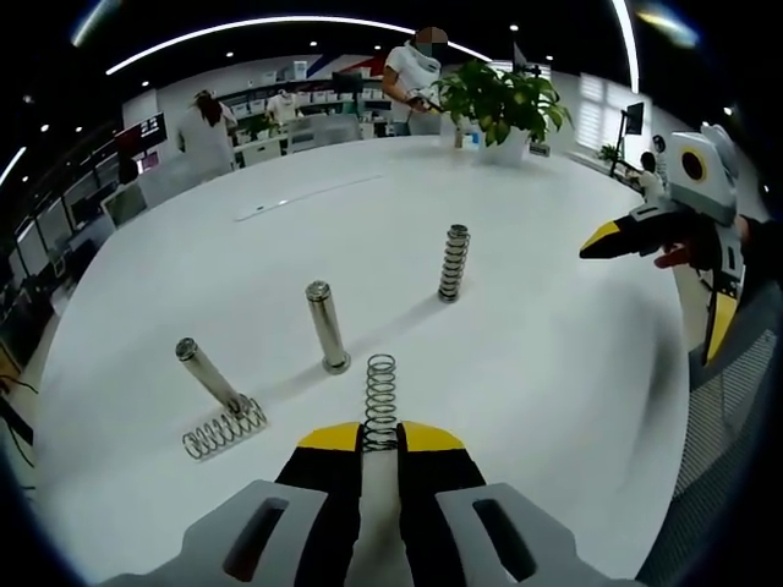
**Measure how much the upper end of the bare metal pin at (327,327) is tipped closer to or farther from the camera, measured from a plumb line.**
0°

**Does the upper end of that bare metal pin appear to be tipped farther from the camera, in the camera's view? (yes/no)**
no

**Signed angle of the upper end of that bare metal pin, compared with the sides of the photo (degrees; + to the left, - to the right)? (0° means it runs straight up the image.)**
14

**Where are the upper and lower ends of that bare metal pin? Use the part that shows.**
(315,280) and (339,373)

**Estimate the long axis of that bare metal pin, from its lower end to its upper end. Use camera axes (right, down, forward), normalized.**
x=0.00, y=-0.76, z=-0.65

